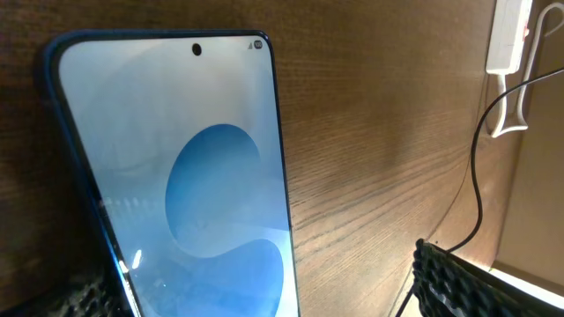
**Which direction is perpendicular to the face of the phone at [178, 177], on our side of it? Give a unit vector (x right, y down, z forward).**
[0.69, 0.15, -0.70]

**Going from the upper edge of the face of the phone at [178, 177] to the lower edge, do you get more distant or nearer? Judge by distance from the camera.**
More distant

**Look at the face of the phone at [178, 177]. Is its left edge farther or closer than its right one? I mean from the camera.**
Closer

